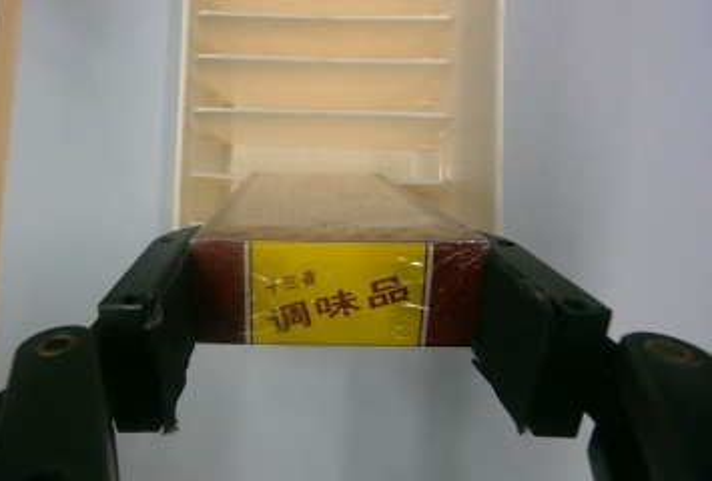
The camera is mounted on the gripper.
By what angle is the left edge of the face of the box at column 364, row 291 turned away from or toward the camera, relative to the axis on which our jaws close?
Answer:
0 deg
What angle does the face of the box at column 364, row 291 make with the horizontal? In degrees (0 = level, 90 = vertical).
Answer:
18 deg
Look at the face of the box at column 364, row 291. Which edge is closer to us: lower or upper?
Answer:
the upper edge
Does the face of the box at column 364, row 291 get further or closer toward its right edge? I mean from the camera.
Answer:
further
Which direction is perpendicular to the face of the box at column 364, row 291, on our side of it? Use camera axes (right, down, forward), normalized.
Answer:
(0.16, 0.29, -0.94)
